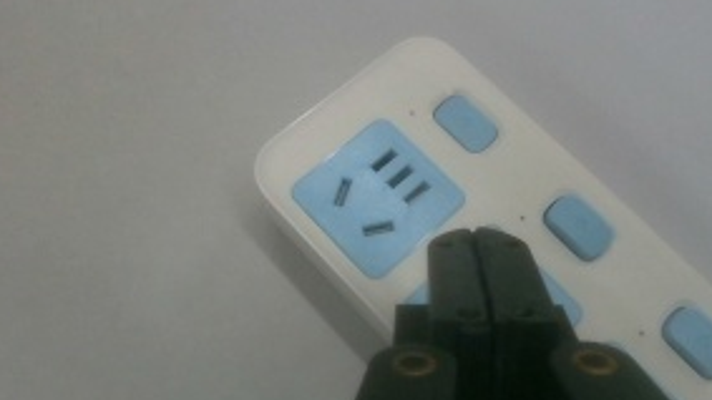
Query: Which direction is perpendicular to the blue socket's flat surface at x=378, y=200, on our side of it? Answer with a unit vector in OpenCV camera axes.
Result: x=-0.03, y=-0.38, z=-0.92
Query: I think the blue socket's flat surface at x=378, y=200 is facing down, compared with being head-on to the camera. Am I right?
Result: nope
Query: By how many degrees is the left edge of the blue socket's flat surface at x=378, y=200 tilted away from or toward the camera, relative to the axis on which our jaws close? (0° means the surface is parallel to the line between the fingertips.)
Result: toward by 4 deg
